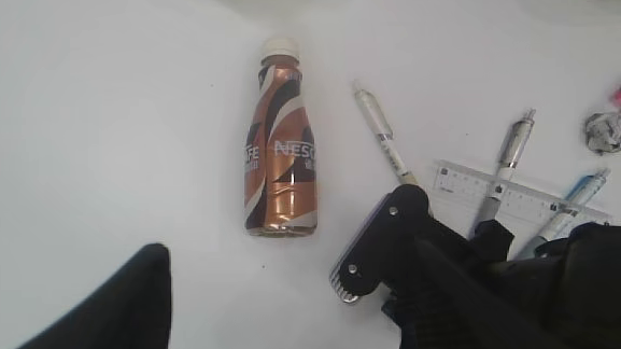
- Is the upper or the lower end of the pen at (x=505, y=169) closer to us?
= Lower
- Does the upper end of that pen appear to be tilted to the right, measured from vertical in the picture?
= Yes
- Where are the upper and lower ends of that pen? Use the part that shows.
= (x=530, y=109) and (x=481, y=229)
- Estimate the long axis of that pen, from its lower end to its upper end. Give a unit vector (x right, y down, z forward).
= x=0.44, y=-0.87, z=0.22
